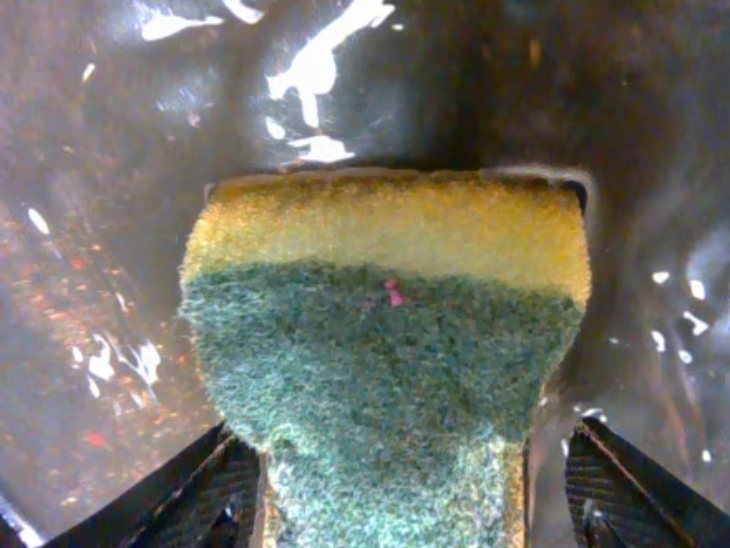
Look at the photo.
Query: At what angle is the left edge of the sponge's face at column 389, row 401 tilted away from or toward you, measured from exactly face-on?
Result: Away by 7°.
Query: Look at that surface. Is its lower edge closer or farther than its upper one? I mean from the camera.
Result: Farther.
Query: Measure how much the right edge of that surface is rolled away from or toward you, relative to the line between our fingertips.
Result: Toward by 2°.
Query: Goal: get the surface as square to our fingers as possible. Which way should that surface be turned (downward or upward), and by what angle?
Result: Turn it up by 4°.
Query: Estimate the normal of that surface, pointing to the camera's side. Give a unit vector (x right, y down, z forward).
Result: (-0.12, 0.52, -0.84)
